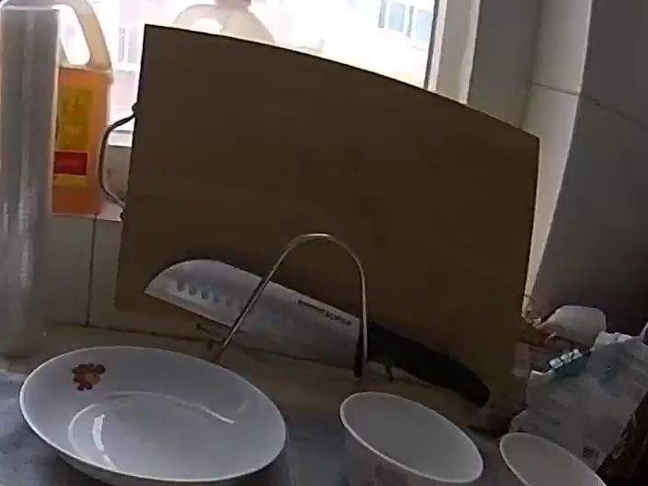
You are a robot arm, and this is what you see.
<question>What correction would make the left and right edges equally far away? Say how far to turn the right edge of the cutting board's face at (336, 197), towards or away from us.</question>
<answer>turn it towards us by 17 deg</answer>
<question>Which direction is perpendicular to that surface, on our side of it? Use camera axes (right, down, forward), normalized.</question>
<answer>[0.26, -0.06, -0.96]</answer>
